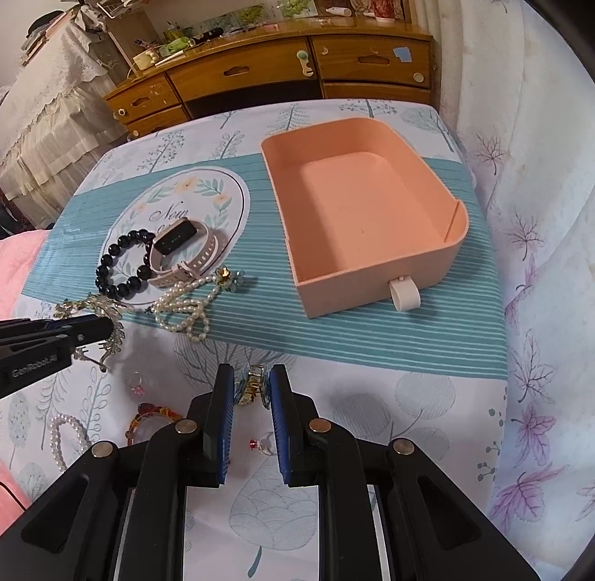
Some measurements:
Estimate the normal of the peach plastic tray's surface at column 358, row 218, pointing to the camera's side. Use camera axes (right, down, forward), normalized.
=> (-0.15, -0.46, -0.87)
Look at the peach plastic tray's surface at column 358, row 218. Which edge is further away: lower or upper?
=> the upper edge
